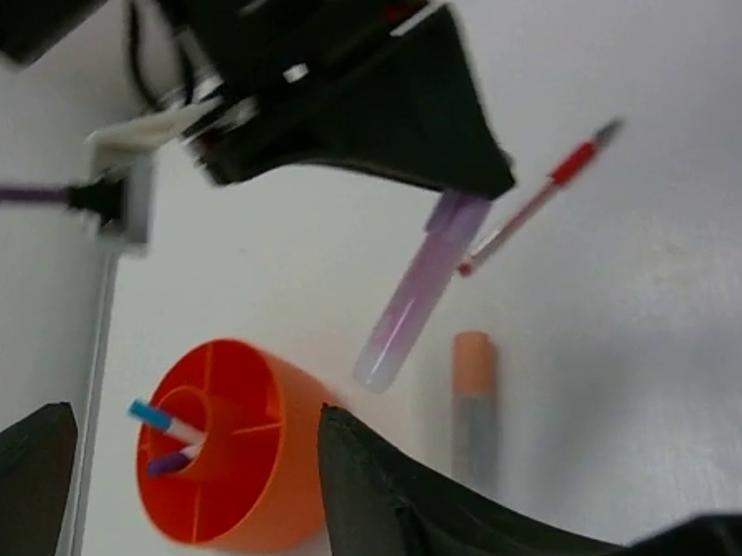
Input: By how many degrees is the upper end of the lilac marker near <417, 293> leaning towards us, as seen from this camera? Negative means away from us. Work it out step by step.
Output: Ends: upper <471, 192>; lower <366, 388>
Axis, lower to upper (right, down, forward): [0.45, -0.89, 0.09]
Result: -6
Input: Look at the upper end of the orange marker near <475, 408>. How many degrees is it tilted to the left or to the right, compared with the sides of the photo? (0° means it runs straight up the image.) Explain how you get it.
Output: Ends: upper <476, 331>; lower <475, 486>
Result: 0 degrees
